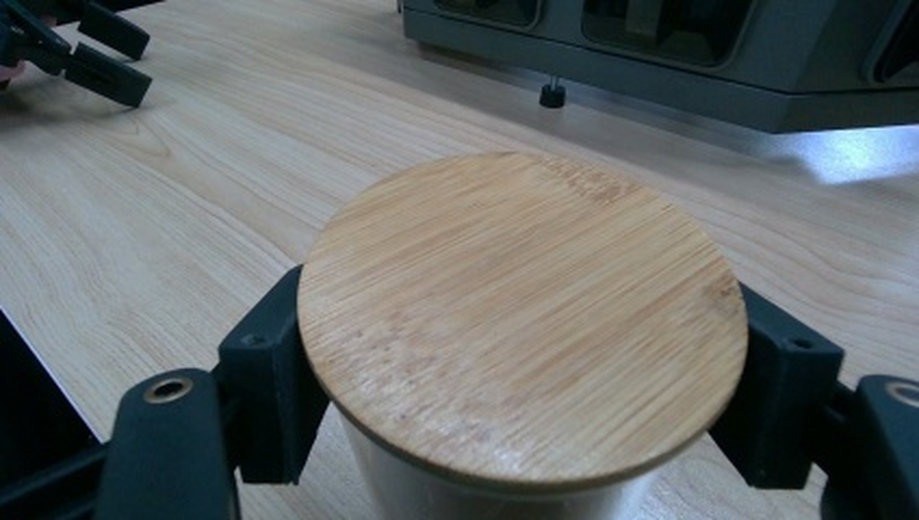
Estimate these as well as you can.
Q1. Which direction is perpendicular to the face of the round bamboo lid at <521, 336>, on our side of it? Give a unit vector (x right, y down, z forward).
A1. [0.00, -0.71, -0.70]

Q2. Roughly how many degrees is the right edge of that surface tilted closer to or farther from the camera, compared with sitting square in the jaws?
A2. 0°.

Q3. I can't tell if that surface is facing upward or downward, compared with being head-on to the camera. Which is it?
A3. Up.

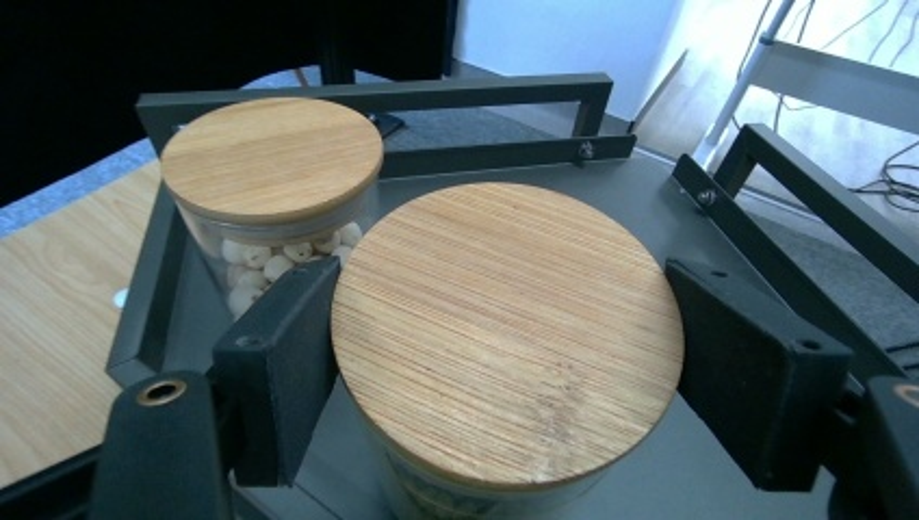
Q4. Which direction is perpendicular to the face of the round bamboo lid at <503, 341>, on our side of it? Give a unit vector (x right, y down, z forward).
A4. [0.04, -0.63, -0.77]

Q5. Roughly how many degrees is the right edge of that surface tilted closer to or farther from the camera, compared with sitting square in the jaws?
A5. 2° farther.

